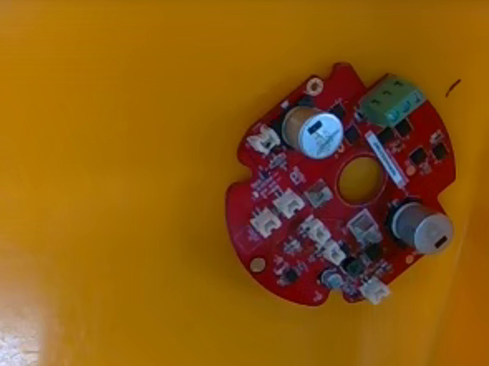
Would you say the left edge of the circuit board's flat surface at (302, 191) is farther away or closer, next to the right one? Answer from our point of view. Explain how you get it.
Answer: Normal (right, down, forward): x=0.38, y=0.27, z=-0.88
Result: closer
